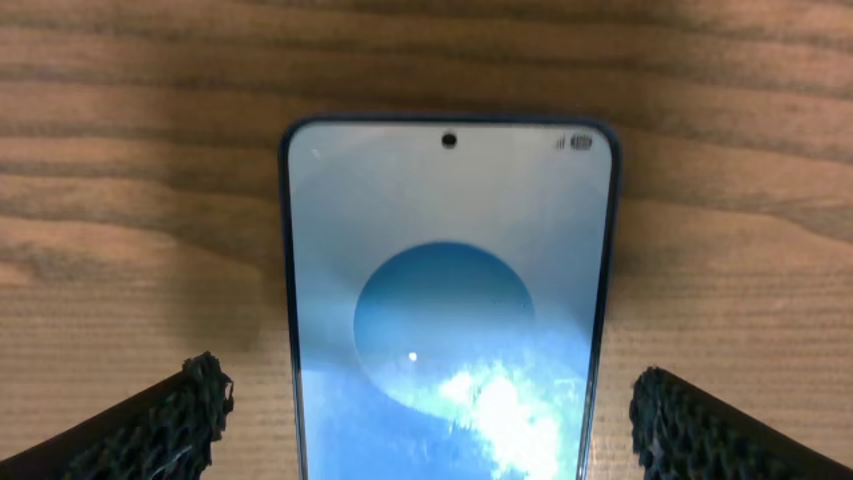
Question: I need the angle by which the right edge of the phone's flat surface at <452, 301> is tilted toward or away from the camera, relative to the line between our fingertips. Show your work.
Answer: Normal (right, down, forward): (-0.02, 0.23, -0.97)
Line between the fingertips: (1.00, 0.01, -0.01)
Result: 0°

